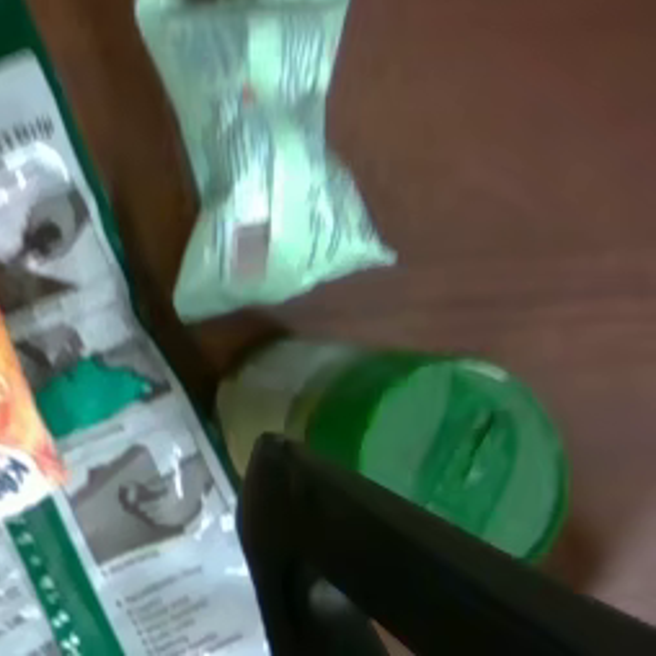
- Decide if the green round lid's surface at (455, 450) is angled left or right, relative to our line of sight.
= right
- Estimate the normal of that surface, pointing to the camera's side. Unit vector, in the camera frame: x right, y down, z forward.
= (0.59, 0.05, -0.80)
